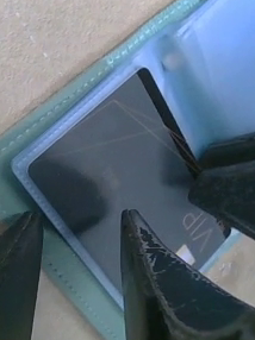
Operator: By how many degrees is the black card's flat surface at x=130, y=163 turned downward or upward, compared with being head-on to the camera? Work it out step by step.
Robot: Normal (right, down, forward): [0.52, 0.26, -0.81]
Result: 17° down.
